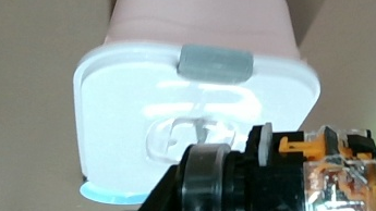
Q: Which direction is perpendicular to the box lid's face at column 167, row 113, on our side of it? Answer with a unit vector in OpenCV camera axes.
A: [-0.03, 0.87, -0.49]
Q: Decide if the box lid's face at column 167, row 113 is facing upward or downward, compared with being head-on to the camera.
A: down
